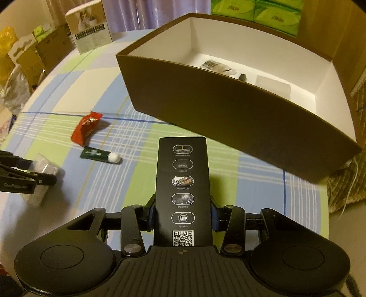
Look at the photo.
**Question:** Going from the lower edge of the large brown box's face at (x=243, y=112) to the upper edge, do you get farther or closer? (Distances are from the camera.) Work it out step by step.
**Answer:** Normal (right, down, forward): x=-0.46, y=0.78, z=-0.42
Result: closer

